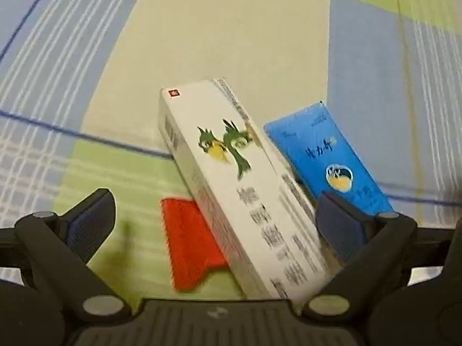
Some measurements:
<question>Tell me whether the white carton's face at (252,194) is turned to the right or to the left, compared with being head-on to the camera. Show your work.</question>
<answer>Normal (right, down, forward): [0.12, -0.58, -0.81]
Result: right</answer>
